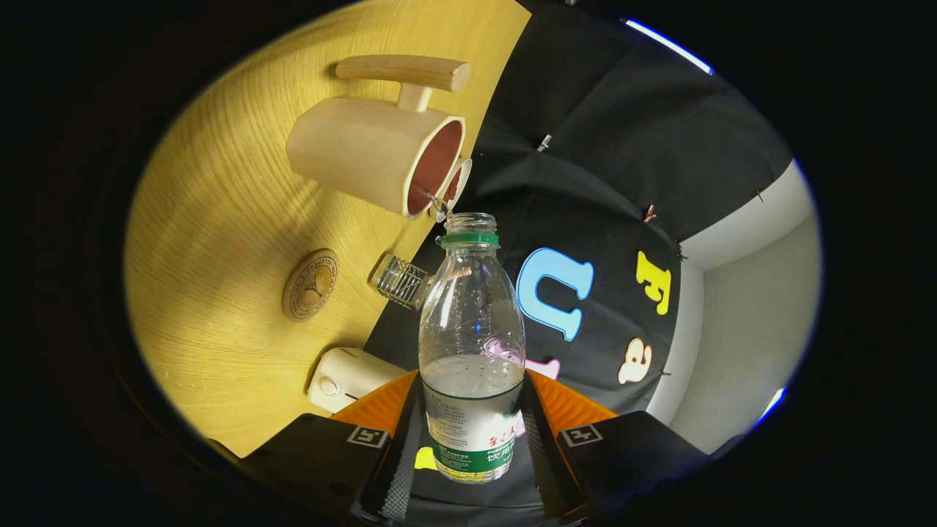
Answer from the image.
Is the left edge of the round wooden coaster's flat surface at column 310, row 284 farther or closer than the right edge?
closer
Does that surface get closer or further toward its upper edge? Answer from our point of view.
closer
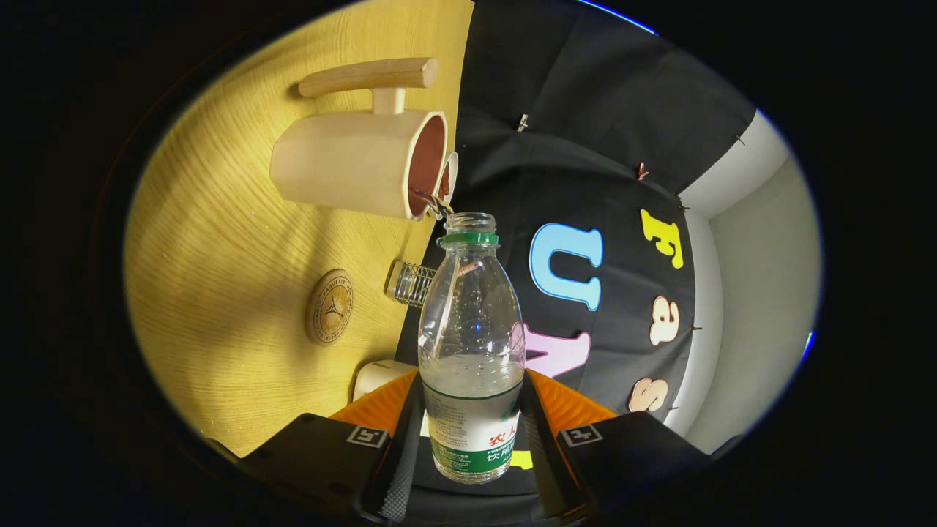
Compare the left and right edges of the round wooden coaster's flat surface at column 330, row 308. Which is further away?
right
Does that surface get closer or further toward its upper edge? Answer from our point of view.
closer
